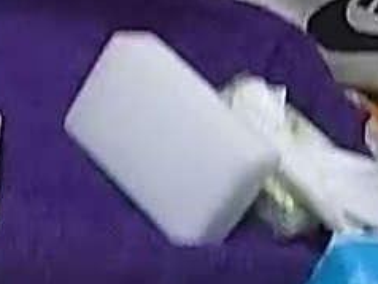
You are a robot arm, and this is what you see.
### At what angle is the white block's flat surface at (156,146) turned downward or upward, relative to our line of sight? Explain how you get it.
Normal (right, down, forward): x=-0.49, y=0.06, z=-0.87
Result: Downward by 5°.

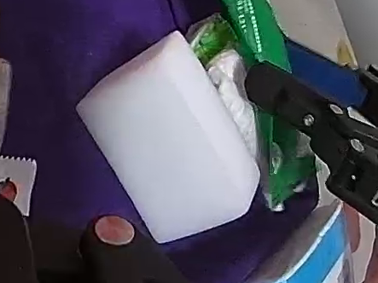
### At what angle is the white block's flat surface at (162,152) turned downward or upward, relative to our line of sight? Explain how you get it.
Normal (right, down, forward): x=-0.26, y=0.52, z=-0.81
Result: Downward by 34°.

